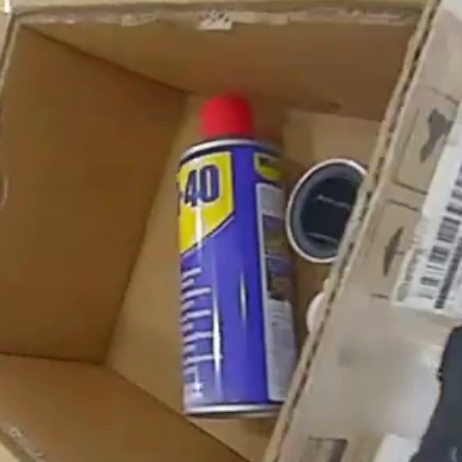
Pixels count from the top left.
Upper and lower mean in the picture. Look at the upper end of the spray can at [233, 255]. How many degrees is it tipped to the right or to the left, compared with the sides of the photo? 6 deg to the left
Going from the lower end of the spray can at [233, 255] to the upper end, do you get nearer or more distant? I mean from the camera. more distant
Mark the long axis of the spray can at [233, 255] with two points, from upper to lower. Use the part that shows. [216, 95] and [249, 414]
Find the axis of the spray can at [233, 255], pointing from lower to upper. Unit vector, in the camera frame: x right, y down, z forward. [-0.10, -0.96, 0.28]
